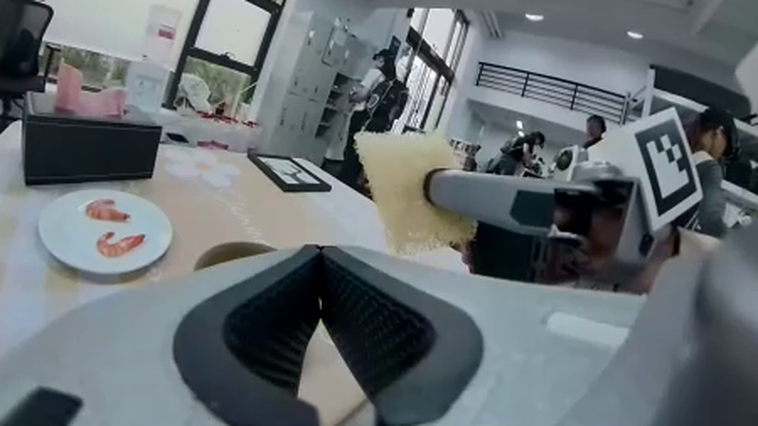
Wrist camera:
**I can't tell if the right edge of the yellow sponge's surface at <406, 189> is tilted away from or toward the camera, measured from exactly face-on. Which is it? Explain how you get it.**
Normal (right, down, forward): [0.10, 0.00, -1.00]
Result: away

